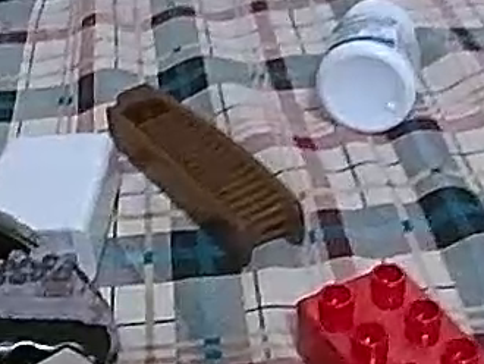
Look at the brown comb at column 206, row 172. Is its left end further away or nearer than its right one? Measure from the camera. Further away.
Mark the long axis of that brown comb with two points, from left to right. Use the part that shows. column 116, row 98 and column 295, row 248
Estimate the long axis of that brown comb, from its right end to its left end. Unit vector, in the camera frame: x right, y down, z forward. x=-0.54, y=-0.45, z=0.71
